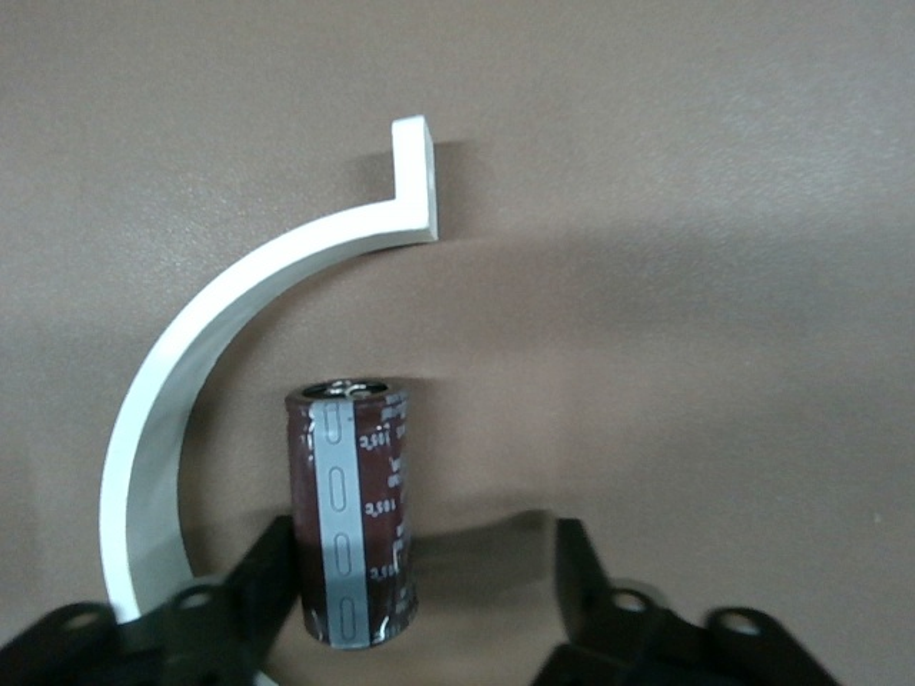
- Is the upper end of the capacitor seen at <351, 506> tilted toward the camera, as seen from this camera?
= yes
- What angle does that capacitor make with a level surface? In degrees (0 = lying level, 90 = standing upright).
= 1 degree
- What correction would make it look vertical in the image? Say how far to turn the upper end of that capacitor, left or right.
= turn it right by 2 degrees
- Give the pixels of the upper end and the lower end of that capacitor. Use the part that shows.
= <347, 379> and <356, 648>
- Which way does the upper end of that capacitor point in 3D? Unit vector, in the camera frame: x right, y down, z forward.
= x=0.00, y=-0.99, z=-0.11
